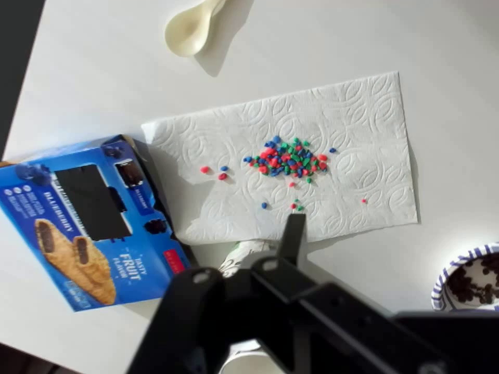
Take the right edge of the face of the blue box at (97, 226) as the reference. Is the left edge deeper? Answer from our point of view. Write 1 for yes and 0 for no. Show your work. Normal (right, down, forward): (-0.19, 0.45, -0.87)
Result: 1
